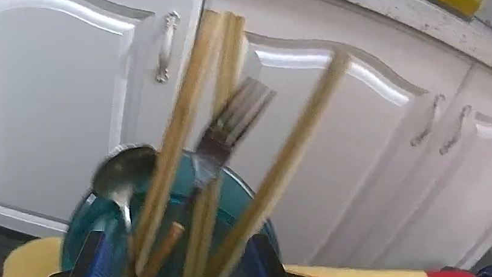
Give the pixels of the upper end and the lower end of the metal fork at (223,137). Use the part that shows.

(258,80) and (187,194)

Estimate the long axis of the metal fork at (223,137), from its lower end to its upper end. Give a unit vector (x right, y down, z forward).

(0.53, -0.82, -0.22)

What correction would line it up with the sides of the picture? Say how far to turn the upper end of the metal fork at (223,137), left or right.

Turn it 32 degrees left.

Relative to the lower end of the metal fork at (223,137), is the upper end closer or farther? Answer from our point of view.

Closer.

